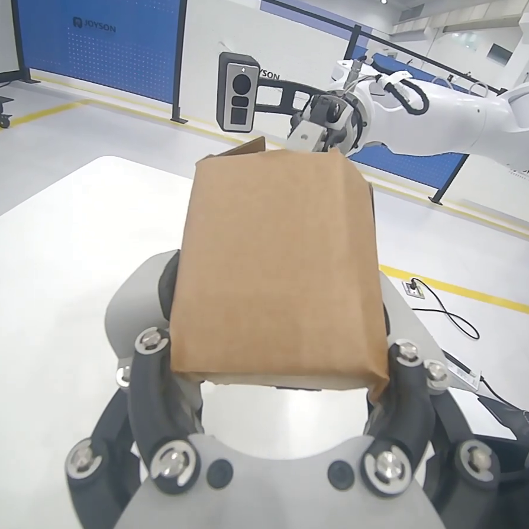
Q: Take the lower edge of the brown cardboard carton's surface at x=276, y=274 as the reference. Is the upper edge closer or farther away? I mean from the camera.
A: Farther away
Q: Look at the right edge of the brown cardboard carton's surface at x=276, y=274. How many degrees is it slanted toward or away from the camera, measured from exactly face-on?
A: Toward by 5 deg
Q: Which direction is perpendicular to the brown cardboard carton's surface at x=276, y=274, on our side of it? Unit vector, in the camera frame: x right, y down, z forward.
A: (-0.12, -0.38, -0.92)
